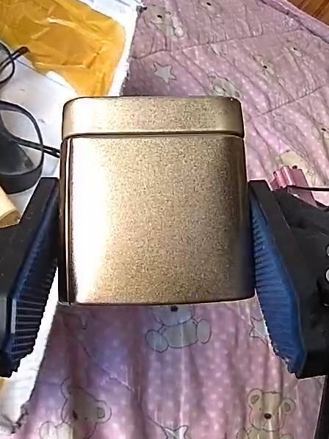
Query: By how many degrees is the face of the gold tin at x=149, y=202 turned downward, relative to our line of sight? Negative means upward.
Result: -6
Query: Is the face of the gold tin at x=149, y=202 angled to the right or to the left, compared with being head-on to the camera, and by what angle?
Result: 0 degrees
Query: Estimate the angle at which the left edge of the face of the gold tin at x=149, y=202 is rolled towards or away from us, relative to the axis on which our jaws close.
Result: 1 degree away
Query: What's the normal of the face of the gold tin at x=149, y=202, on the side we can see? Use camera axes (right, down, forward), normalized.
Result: x=0.03, y=-0.07, z=-1.00
